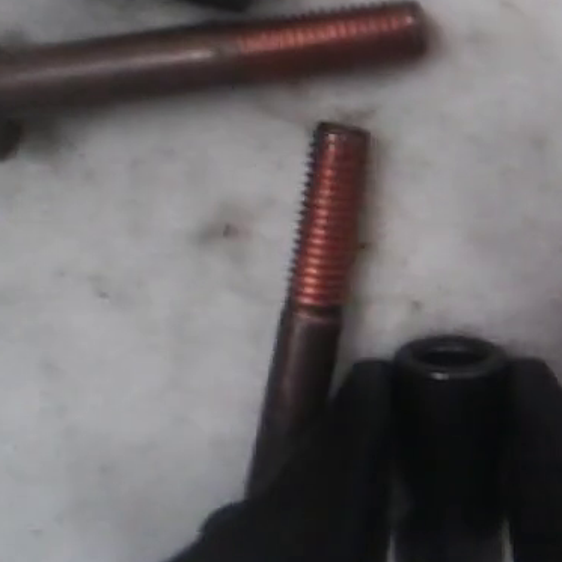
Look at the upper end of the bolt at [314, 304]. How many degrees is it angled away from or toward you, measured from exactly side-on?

Toward by 14°

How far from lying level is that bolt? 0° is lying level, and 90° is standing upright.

7°

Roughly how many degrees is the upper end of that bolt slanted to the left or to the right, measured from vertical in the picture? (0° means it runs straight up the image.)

Right by 11°

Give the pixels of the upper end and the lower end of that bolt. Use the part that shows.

[349, 126] and [274, 498]

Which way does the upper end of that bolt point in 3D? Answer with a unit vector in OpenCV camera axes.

(0.17, -0.96, -0.20)

